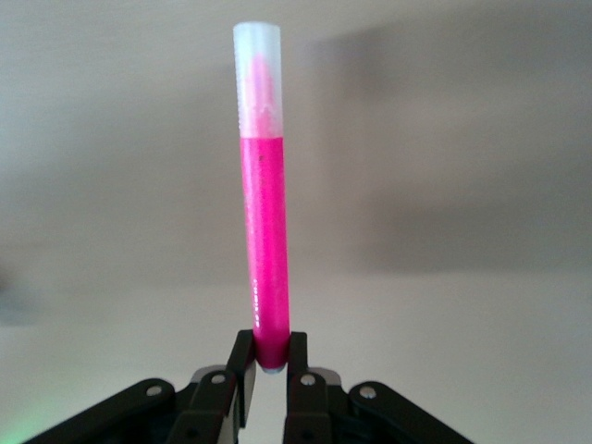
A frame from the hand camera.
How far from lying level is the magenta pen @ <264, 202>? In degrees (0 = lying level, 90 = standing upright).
17°

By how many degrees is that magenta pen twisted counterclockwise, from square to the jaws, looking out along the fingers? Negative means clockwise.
0

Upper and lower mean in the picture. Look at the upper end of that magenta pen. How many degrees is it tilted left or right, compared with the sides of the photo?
left by 2°

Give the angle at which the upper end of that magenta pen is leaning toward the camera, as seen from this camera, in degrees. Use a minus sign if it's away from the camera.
14

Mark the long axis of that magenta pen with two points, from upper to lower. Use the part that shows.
<256, 22> and <271, 371>

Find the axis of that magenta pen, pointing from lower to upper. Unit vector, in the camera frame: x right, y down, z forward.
[-0.02, -0.97, -0.25]

